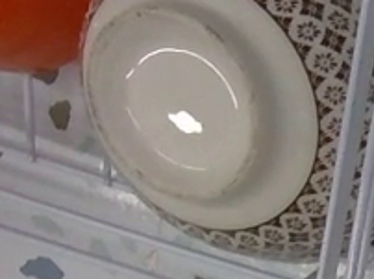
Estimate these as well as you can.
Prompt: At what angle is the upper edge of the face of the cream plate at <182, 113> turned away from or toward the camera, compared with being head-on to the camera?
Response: 2° toward the camera

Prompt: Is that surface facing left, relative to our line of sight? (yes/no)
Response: yes

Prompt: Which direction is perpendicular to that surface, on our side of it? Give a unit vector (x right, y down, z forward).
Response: x=-0.54, y=0.05, z=-0.84

